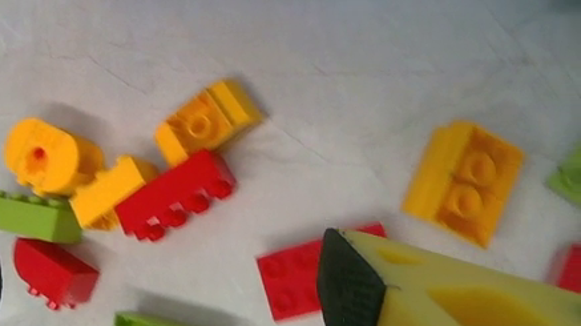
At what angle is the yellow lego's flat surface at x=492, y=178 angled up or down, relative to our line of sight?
down by 10 deg

